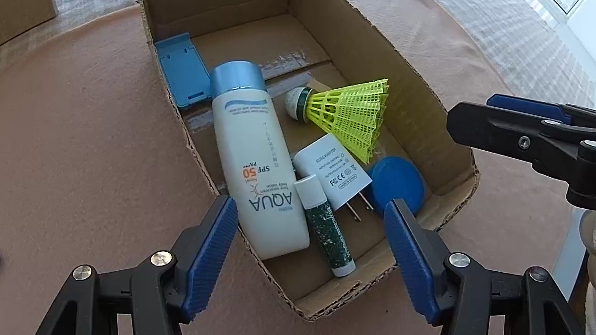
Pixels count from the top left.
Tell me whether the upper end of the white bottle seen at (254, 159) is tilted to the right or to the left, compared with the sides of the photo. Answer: left
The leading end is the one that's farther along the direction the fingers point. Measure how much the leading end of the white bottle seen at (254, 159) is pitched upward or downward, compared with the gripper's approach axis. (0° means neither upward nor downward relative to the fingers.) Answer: 50 degrees up
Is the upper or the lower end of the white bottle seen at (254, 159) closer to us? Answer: lower
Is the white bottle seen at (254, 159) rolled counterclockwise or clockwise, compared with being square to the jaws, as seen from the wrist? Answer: CCW
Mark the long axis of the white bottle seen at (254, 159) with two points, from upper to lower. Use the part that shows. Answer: (230, 61) and (283, 254)
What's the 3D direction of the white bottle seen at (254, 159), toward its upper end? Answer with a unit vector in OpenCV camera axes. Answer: x=-0.30, y=-0.92, z=0.27
